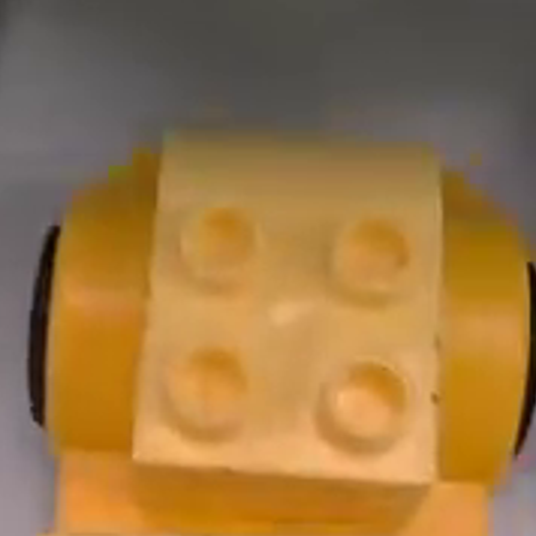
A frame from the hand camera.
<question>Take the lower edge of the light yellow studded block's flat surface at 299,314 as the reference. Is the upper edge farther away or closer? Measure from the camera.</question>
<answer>farther away</answer>
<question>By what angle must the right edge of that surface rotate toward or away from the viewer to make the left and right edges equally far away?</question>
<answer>turn it 4° toward the viewer</answer>
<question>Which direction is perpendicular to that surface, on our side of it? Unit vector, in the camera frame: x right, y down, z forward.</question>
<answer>(0.03, -0.39, -0.92)</answer>
